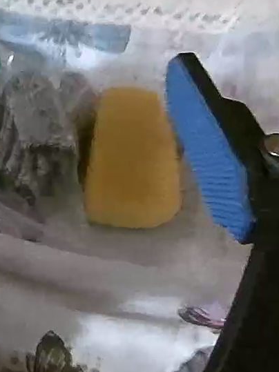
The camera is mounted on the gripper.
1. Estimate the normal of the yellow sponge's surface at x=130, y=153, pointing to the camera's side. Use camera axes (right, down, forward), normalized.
[0.07, -0.31, -0.95]
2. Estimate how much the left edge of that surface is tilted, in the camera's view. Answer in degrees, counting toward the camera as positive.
3
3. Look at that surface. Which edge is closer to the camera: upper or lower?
The lower edge
